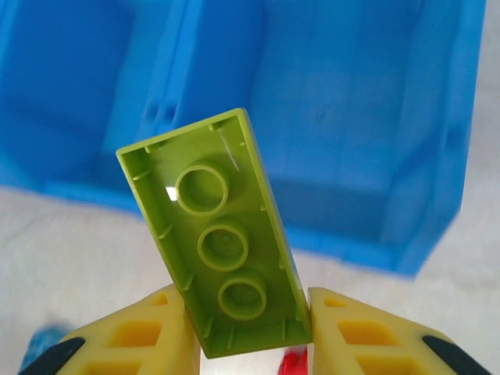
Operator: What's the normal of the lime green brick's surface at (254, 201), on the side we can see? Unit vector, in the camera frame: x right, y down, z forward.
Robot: x=-0.09, y=0.23, z=-0.97
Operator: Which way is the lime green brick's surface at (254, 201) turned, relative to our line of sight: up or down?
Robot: Down
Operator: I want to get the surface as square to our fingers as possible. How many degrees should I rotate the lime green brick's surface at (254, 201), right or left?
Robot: Turn it right by 6°
